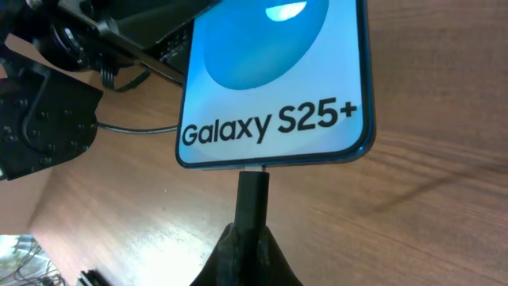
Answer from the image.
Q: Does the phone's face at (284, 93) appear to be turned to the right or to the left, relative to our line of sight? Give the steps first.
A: Normal (right, down, forward): [-0.52, -0.25, -0.82]
Result: To the left
